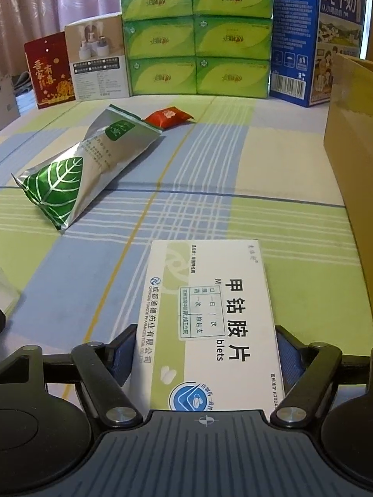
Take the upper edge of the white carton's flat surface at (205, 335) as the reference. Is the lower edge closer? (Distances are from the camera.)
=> Yep.
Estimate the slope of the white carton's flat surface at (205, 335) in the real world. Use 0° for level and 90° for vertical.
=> 2 deg.
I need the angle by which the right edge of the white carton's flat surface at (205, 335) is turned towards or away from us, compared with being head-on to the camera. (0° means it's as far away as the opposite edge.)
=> 0 deg.
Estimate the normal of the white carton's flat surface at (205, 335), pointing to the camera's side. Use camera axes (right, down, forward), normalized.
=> x=-0.05, y=-0.72, z=-0.69
